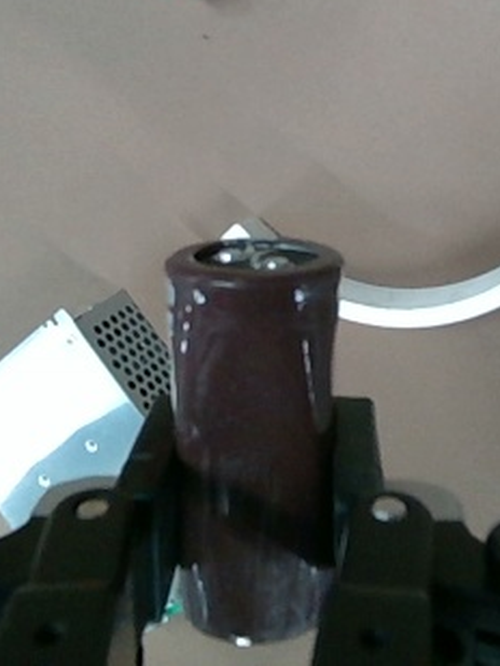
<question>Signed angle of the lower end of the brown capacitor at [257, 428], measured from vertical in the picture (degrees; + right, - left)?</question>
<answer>1</answer>
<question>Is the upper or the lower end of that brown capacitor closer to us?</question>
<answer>Upper.</answer>
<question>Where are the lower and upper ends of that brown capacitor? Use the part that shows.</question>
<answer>[259, 642] and [256, 240]</answer>
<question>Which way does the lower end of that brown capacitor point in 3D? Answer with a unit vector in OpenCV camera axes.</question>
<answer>[0.02, 0.94, 0.33]</answer>
